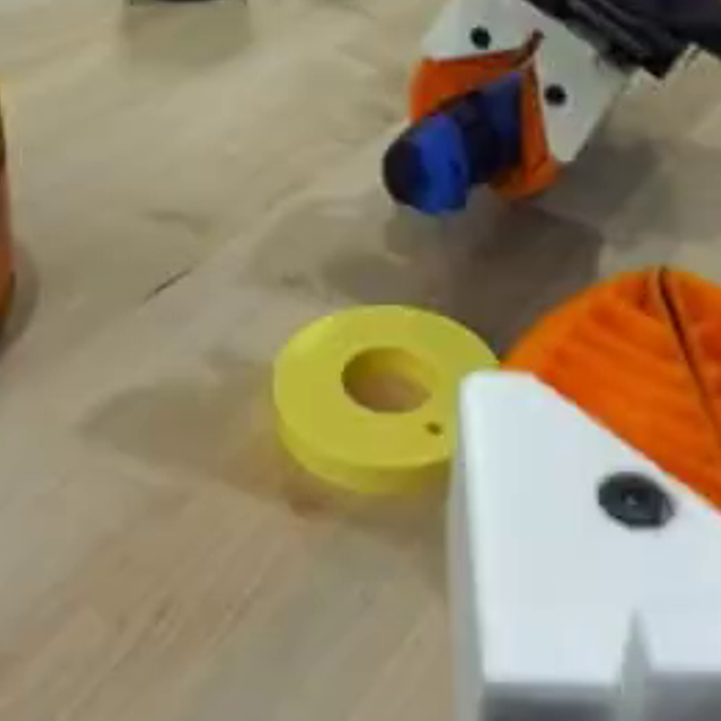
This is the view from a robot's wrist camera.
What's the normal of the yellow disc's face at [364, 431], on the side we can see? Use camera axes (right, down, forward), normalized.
[0.01, -0.73, -0.68]
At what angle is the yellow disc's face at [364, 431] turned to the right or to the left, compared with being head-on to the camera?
Right by 1 degree.
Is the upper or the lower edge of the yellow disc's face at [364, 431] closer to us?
Lower.
